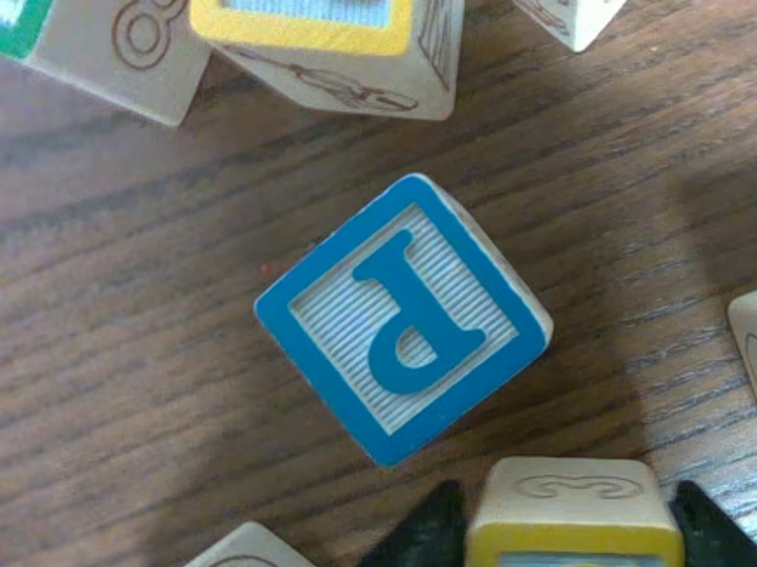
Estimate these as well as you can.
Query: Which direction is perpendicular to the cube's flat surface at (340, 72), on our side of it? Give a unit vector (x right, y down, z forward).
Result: (-0.07, 1.00, 0.02)
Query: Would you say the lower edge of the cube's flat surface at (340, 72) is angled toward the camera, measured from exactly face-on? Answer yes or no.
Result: No
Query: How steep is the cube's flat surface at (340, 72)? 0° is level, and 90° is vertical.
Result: 89°
